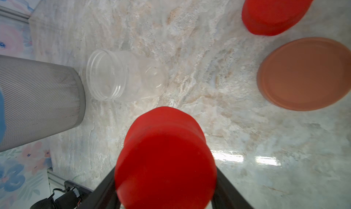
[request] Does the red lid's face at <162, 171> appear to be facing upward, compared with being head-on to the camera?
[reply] no
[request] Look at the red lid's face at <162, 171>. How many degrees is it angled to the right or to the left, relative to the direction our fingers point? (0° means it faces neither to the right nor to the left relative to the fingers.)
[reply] to the right by 2°
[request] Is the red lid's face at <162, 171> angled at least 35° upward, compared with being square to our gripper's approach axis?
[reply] no
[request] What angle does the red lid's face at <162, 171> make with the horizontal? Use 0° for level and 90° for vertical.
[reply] 30°
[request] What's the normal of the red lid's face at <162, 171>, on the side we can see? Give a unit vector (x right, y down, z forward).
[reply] [0.08, 0.18, -0.98]
